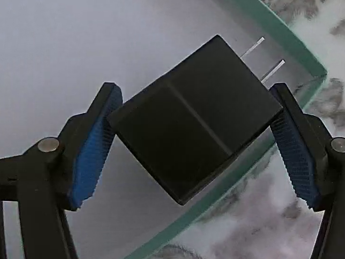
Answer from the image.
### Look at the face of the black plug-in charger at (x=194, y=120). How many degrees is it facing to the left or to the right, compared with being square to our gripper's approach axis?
4 degrees right.

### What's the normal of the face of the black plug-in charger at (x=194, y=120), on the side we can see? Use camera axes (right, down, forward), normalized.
[-0.01, -0.01, -1.00]

